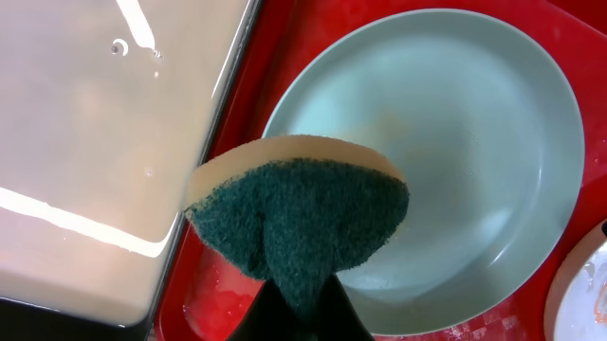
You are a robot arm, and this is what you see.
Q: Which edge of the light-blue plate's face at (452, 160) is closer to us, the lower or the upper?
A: The upper edge.
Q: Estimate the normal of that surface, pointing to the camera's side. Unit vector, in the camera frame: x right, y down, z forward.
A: x=0.06, y=0.26, z=-0.96
